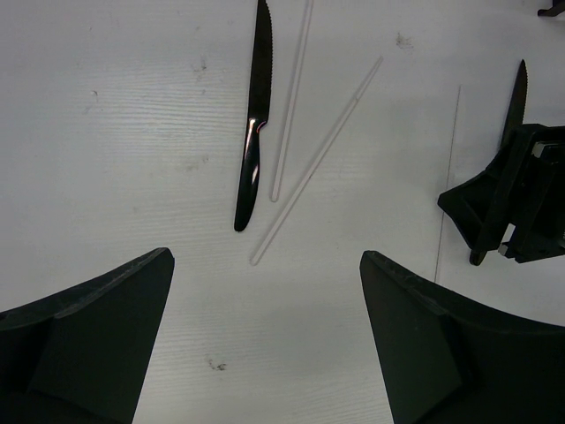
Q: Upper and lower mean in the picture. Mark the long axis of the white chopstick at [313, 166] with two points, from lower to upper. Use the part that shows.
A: [251, 264] and [381, 57]
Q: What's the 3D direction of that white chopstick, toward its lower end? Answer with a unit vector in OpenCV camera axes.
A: [-0.53, 0.84, -0.08]
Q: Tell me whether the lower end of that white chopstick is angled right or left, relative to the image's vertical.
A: Left.
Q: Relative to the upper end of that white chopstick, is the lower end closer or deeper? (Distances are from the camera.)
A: Closer.
